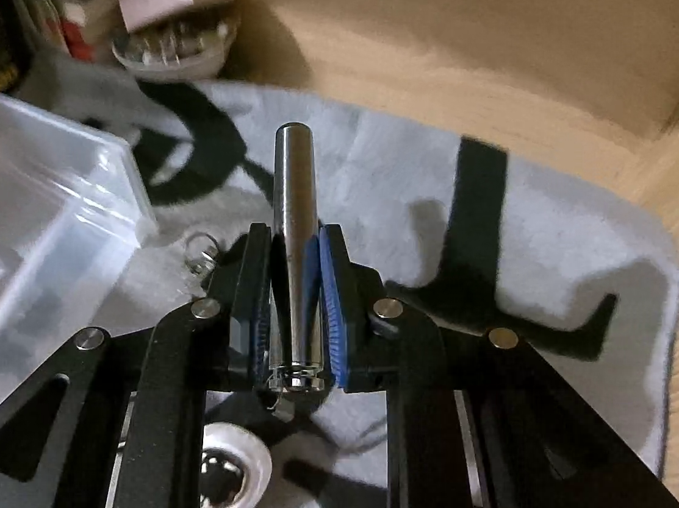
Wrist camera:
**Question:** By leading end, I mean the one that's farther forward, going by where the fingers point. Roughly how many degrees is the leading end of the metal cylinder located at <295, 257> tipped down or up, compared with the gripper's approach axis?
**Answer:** 32° up

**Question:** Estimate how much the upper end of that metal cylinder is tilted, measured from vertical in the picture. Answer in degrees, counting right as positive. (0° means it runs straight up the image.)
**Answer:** 0

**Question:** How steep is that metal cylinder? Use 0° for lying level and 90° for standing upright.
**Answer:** 1°

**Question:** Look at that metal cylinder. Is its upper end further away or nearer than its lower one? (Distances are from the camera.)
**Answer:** Further away

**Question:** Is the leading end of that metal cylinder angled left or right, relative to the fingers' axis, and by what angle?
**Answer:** 0°

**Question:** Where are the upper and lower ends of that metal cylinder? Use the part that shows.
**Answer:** <295, 123> and <295, 391>

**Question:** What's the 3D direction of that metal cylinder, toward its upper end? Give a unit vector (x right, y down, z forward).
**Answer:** x=-0.07, y=-0.89, z=0.45

